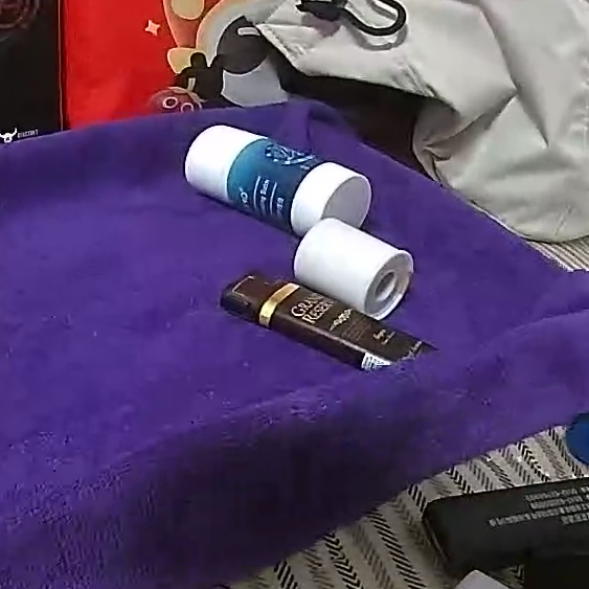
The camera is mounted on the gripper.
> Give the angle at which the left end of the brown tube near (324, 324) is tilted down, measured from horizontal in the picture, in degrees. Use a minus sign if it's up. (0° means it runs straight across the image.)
-21
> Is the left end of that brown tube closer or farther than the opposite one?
farther
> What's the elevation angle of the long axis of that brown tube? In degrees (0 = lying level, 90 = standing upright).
1 degree
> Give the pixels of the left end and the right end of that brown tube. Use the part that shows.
(224, 288) and (423, 365)
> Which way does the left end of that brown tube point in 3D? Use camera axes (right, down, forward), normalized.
x=-0.90, y=-0.33, z=0.28
